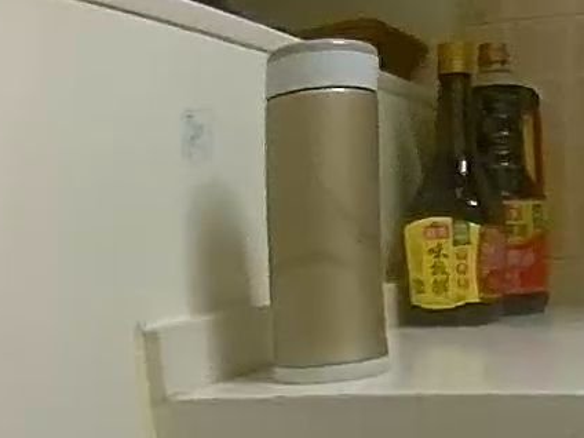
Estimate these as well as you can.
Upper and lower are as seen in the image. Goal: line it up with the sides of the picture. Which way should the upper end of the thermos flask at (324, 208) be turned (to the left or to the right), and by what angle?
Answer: Turn it 1° right.
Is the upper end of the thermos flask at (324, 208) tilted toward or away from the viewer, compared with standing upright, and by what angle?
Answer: 2° away.
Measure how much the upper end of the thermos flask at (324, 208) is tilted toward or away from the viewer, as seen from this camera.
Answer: 5° away.
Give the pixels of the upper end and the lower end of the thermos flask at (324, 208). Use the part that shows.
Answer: (326, 38) and (330, 380)
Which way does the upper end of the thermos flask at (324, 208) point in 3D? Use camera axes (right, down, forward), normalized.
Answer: (-0.04, -1.00, 0.07)
